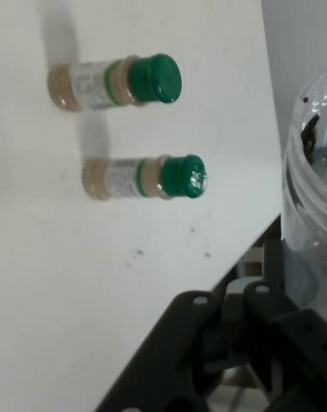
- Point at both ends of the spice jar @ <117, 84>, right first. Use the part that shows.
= <180, 76> and <49, 92>
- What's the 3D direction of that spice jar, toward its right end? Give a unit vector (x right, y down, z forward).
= [0.83, -0.02, -0.56]
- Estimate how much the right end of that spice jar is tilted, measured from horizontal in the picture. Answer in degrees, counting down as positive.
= -7
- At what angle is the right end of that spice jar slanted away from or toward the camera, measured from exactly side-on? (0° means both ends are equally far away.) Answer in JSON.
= {"direction": "toward", "degrees": 38}
